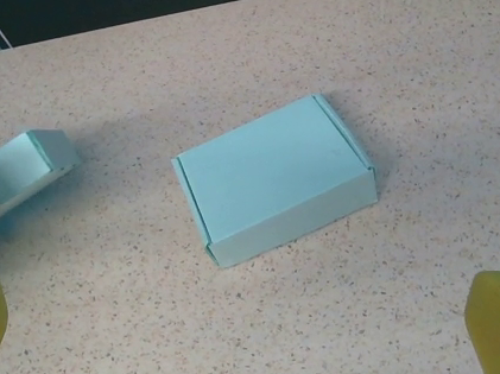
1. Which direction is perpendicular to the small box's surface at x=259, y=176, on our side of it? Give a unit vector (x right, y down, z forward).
[-0.20, -0.52, -0.83]
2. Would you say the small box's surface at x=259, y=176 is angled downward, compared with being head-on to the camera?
no
